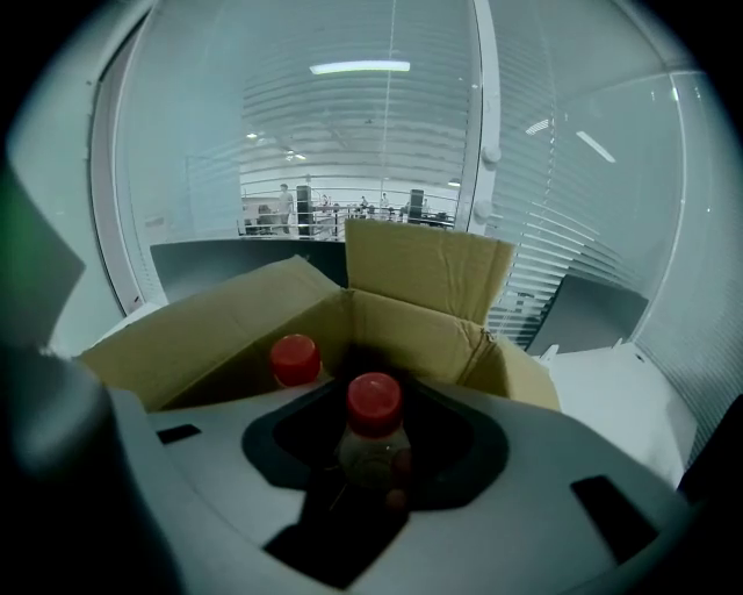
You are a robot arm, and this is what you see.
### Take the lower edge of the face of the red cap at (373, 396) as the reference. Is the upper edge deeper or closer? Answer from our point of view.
deeper

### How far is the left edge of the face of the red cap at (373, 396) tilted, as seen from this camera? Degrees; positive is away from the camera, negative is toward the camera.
-3

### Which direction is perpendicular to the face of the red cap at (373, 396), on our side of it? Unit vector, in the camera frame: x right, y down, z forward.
[0.05, -0.77, -0.63]

